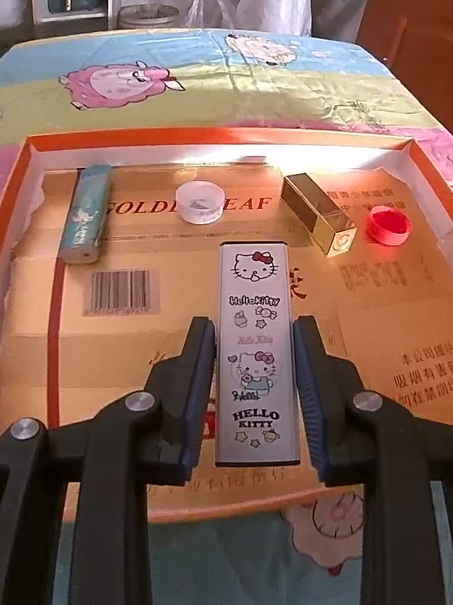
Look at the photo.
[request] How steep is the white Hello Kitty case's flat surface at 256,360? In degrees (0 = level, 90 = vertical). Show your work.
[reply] Normal (right, down, forward): [-0.01, -0.40, -0.92]
Up: [0.11, -0.53, -0.84]
Result: 11 degrees
